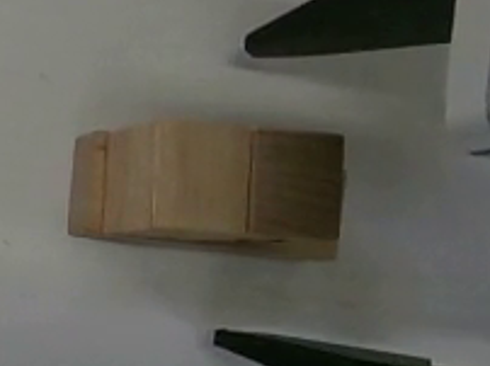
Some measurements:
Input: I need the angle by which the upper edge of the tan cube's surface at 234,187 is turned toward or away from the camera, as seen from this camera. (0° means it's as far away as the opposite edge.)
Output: 6° away from the camera.
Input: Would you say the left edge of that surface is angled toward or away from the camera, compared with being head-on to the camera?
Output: Toward the camera.
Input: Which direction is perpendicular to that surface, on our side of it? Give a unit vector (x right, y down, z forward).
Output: [0.57, -0.09, -0.82]
